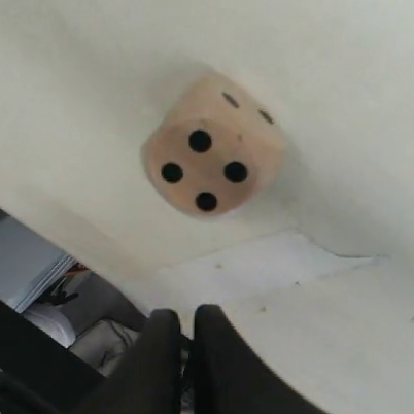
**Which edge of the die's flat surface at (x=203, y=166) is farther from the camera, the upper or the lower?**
Lower.

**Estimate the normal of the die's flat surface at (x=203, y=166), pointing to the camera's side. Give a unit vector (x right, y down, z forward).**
x=-0.07, y=0.37, z=-0.93

